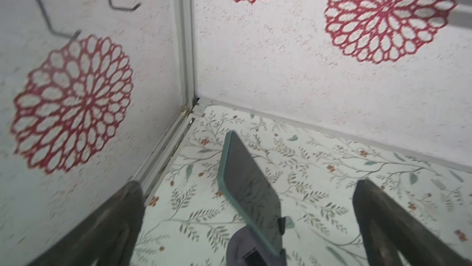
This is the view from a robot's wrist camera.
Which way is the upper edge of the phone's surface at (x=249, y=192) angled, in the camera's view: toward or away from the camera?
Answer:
Away from the camera
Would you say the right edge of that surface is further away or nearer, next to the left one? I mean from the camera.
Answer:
Further away
